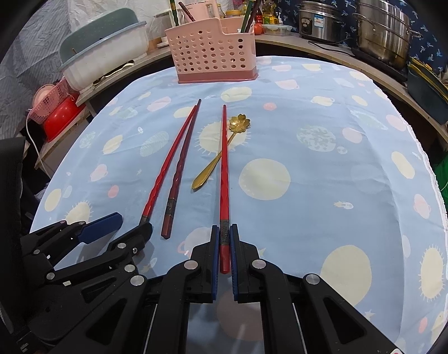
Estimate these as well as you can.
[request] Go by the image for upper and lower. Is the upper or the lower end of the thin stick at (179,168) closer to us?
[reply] Lower
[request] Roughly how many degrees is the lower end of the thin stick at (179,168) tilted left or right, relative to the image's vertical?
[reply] Left by 14°
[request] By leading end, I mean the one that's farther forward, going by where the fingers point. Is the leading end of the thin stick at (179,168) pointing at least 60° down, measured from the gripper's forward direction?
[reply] Nope
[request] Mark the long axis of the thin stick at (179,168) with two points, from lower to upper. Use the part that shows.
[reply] (165,238) and (200,99)
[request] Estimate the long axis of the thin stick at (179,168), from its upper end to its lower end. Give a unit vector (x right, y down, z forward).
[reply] (-0.04, 0.79, -0.61)
